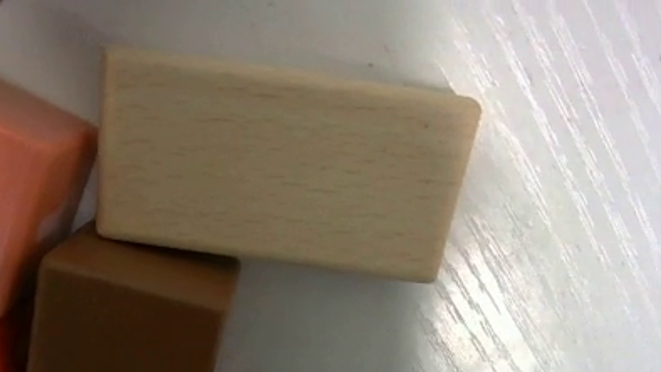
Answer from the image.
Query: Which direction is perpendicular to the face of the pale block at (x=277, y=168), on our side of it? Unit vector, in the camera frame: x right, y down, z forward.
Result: (0.06, 0.11, -0.99)
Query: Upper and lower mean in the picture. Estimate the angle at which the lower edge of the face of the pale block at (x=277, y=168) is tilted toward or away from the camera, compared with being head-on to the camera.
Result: Away from the camera by 5 degrees
